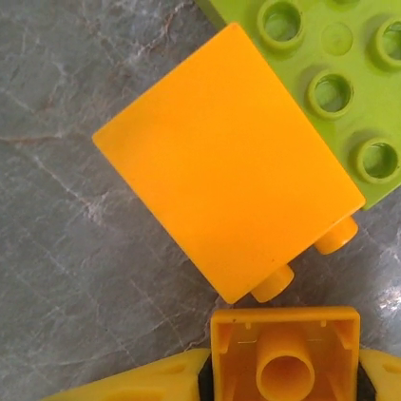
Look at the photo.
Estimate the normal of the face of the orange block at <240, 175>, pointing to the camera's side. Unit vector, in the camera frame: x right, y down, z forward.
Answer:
[-0.17, 0.10, -0.98]
